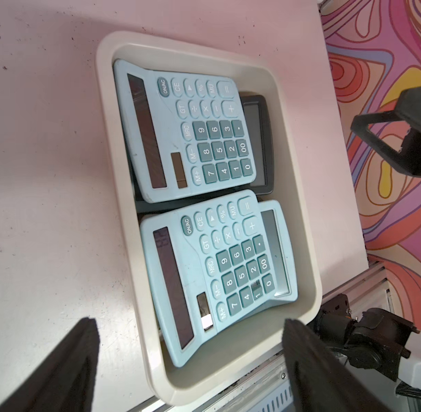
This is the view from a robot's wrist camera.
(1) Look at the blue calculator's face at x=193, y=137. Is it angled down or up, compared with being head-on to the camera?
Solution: up
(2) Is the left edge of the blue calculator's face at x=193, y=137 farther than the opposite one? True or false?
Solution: false
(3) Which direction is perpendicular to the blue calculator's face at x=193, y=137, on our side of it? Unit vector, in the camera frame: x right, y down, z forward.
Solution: [0.51, -0.12, -0.85]
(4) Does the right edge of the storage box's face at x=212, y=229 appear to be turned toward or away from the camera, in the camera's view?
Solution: away
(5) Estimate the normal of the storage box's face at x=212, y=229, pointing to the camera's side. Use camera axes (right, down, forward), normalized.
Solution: [0.55, -0.12, -0.83]
